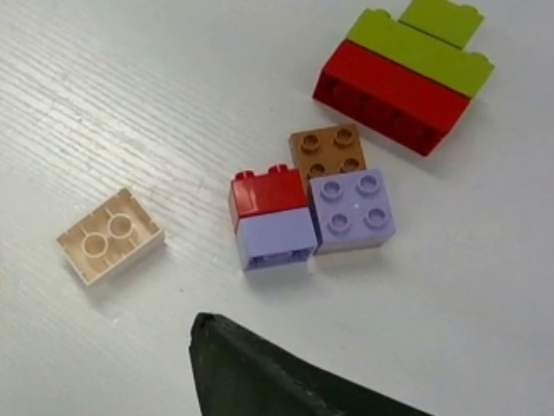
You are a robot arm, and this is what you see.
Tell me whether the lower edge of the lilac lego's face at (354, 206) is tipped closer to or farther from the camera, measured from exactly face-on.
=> closer
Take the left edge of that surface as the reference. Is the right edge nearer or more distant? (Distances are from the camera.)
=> more distant
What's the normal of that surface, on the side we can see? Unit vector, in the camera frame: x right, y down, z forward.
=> [0.11, -0.31, -0.94]
